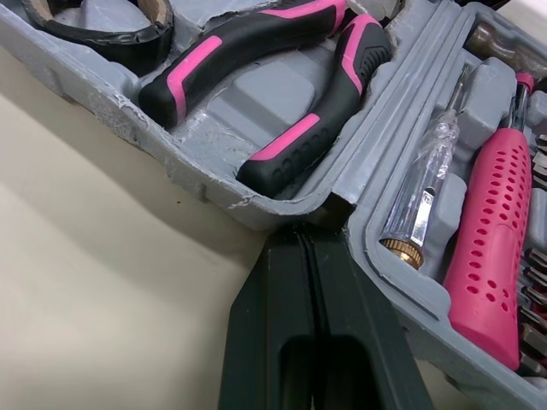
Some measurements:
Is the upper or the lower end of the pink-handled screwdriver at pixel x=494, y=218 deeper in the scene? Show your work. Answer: Ends: upper x=520, y=74; lower x=469, y=356
Axis, lower to upper (right, down, forward): (0.49, -0.68, 0.55)
Result: Upper.
